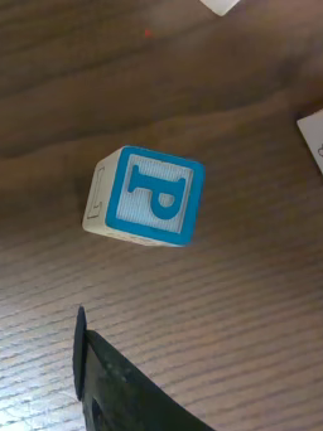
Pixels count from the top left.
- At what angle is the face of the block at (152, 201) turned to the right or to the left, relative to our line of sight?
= 23 degrees right
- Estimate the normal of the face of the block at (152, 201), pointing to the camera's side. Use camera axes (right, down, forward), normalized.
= x=0.41, y=-0.07, z=-0.91
